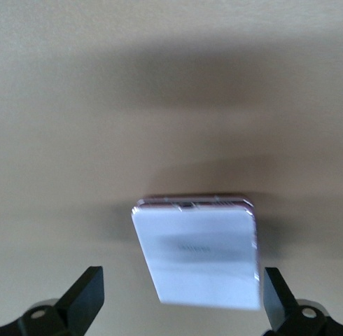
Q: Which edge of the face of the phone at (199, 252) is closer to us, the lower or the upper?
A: The upper edge.
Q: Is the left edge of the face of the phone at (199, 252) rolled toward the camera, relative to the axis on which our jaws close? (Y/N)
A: N
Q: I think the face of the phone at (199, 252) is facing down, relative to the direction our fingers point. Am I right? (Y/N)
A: Y
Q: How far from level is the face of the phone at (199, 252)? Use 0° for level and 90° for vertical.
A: 2 deg.
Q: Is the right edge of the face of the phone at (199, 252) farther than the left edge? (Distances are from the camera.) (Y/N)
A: N
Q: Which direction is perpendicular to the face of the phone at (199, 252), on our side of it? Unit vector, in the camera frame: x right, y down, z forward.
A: [-0.25, 0.49, -0.84]
